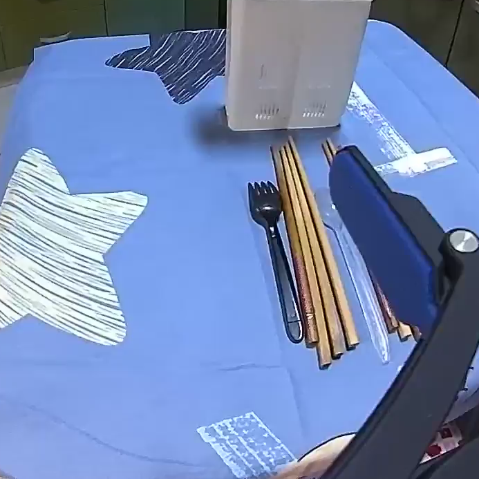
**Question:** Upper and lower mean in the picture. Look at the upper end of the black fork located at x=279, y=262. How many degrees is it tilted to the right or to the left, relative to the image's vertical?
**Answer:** 15° to the left.

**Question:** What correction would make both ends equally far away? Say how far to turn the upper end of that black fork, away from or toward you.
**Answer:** Turn it 28° toward me.

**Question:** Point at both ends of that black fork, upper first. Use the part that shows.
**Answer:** x=257, y=180 and x=299, y=343

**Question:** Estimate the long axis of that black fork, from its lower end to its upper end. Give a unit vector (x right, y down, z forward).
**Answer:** (-0.18, -0.83, 0.53)

